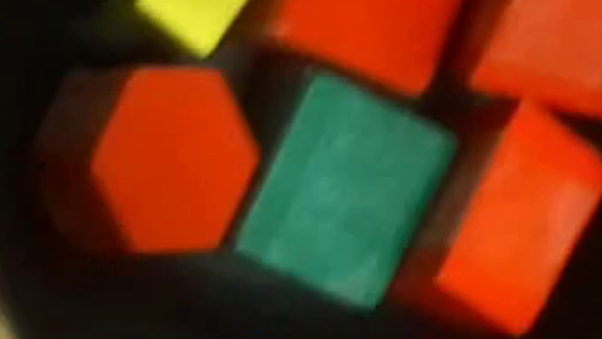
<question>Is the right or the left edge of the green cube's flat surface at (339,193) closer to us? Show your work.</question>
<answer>Normal (right, down, forward): x=0.37, y=0.17, z=-0.91
Result: left</answer>
